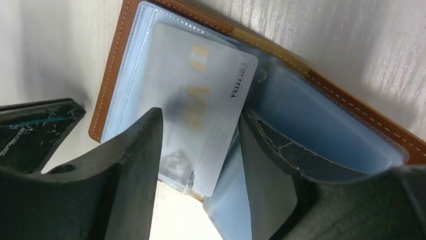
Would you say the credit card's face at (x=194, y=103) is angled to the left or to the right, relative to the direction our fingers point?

to the left

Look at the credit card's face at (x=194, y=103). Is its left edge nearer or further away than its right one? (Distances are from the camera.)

further away

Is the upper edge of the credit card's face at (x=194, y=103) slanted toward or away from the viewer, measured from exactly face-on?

toward the viewer

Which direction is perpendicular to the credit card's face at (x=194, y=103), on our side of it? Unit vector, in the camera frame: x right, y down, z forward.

x=-0.33, y=0.37, z=-0.87

